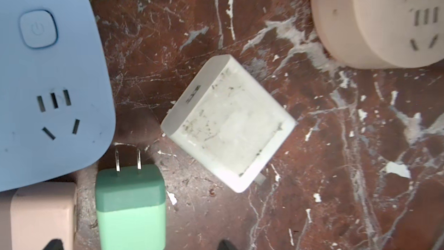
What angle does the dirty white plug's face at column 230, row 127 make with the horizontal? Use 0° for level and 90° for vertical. 0 degrees
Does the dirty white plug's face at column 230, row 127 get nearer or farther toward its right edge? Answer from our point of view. farther
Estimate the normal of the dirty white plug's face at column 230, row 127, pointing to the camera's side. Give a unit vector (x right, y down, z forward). x=0.43, y=0.22, z=-0.87
